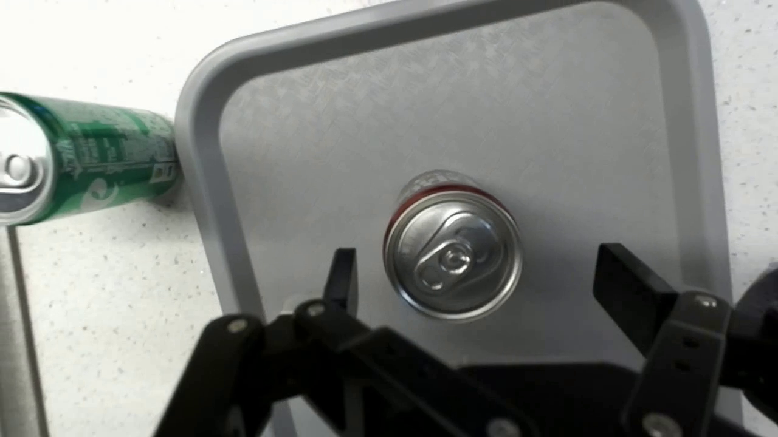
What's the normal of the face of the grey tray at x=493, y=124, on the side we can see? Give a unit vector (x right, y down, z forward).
x=-0.05, y=0.18, z=-0.98
